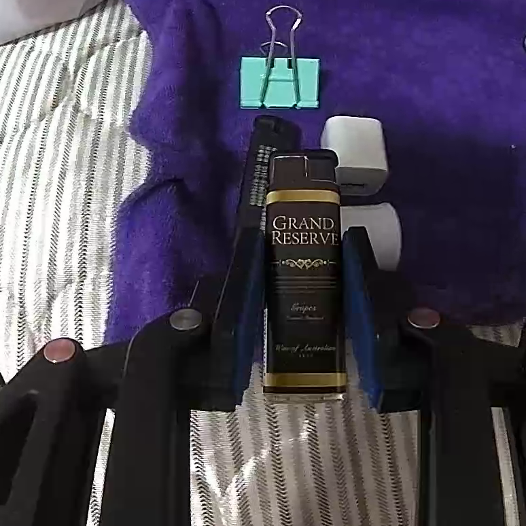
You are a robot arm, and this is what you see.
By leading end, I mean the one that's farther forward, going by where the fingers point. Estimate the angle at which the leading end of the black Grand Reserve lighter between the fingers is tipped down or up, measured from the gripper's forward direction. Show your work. Ends: upper 306,150; lower 306,396
Axis, lower to upper (right, down, forward): [0.04, -0.98, 0.21]
Fingers: [0.07, -0.55, 0.83]
Result: Up by 44°
